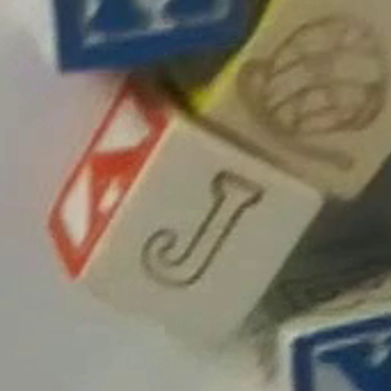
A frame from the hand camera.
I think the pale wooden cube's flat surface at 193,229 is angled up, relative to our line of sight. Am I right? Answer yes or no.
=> no
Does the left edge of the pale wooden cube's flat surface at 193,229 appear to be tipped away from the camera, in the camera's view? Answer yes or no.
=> no
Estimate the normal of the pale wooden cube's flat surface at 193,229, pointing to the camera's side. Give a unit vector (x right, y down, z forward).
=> x=0.24, y=0.34, z=-0.91
